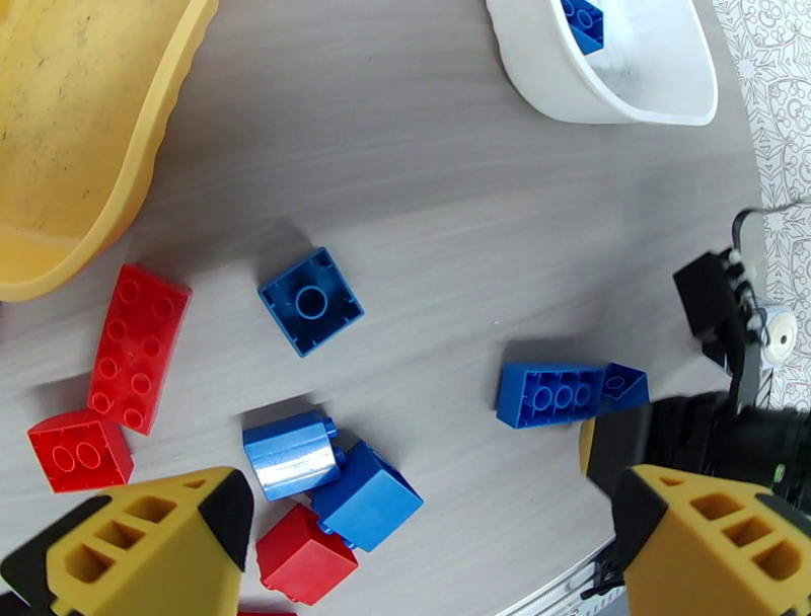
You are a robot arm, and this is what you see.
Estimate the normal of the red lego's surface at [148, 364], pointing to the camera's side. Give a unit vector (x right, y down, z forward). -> [0.42, 0.10, -0.90]
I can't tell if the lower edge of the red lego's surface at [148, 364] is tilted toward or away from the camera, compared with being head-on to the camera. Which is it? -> Away from the camera.
